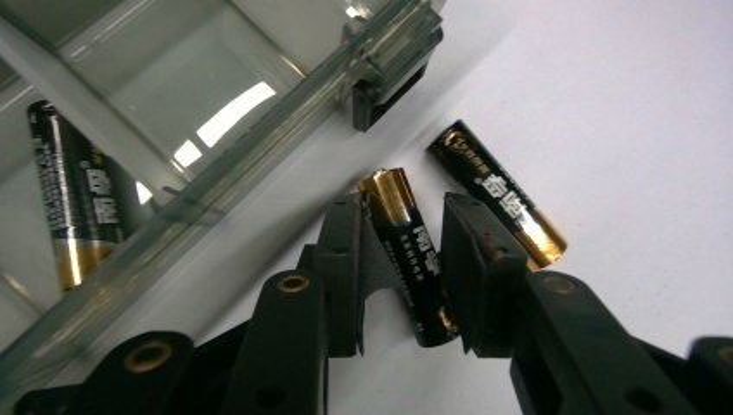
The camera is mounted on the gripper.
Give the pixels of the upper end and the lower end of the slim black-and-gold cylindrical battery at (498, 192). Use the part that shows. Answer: (443, 131) and (558, 259)
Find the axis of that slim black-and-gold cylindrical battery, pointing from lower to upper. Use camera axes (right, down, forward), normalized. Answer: x=-0.68, y=-0.74, z=-0.03
